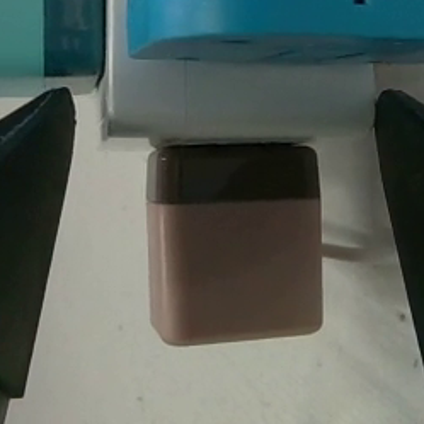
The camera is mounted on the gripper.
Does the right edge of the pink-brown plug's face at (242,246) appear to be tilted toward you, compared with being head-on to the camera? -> No
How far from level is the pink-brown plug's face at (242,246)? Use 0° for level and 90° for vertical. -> 65°
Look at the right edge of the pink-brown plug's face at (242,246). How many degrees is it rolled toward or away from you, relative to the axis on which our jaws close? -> 8° away
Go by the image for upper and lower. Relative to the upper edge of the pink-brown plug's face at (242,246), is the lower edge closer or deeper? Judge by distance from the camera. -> Deeper
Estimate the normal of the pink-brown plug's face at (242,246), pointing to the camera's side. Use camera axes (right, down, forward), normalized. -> x=0.12, y=0.13, z=-0.98
